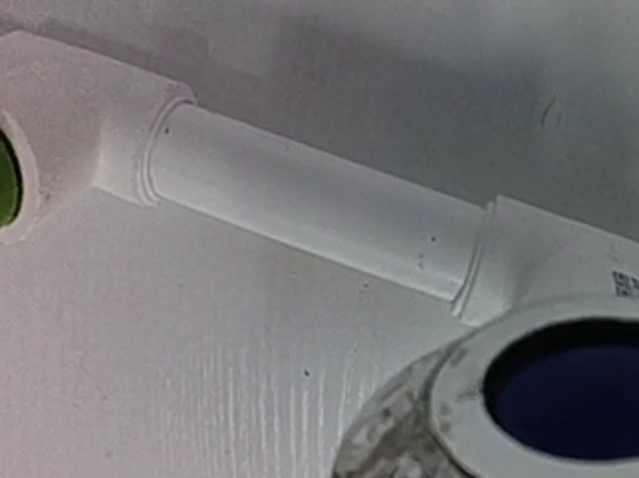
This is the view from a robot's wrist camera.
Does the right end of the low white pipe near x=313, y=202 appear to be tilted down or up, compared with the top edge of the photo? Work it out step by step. Ends: right x=471, y=260; left x=155, y=140
Result: down
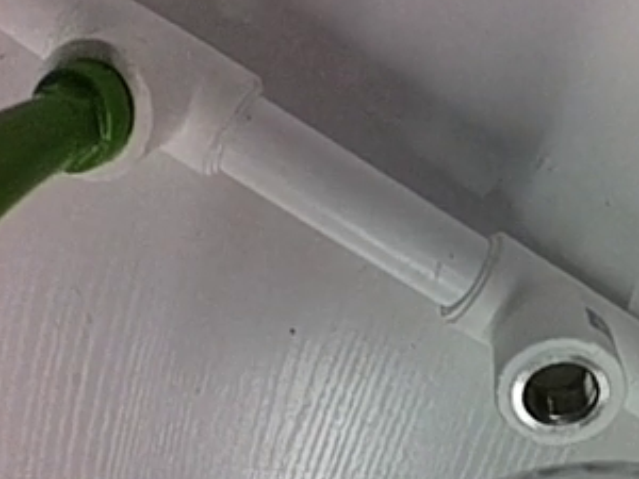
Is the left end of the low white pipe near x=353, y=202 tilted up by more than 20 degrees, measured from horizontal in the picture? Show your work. Ends: left x=231, y=125; right x=476, y=278
Result: yes
